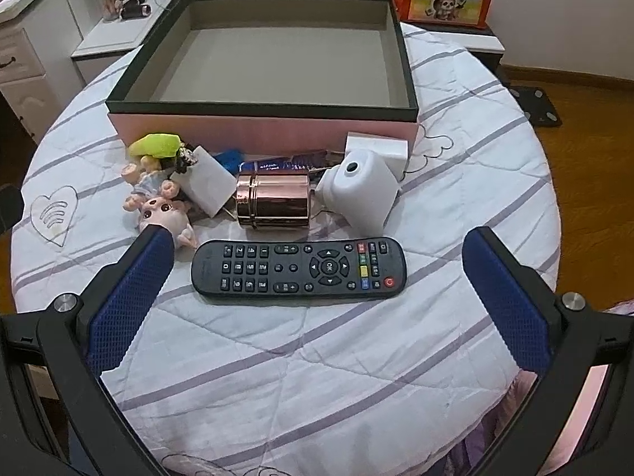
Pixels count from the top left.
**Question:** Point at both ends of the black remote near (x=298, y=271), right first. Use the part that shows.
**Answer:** (x=405, y=267) and (x=191, y=267)

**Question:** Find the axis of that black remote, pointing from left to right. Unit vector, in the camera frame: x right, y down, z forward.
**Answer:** x=1.00, y=-0.01, z=0.01

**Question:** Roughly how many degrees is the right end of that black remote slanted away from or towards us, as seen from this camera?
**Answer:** towards by 3 degrees

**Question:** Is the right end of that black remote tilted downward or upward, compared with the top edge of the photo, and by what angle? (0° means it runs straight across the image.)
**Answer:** 0 degrees

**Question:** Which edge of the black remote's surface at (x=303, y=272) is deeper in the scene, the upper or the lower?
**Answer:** upper

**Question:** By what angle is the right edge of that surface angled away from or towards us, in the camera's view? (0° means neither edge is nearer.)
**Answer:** towards by 2 degrees

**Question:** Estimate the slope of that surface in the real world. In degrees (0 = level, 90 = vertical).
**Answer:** 1 degree

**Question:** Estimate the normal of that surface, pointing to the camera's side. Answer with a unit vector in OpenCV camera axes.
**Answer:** x=-0.01, y=-0.43, z=-0.90

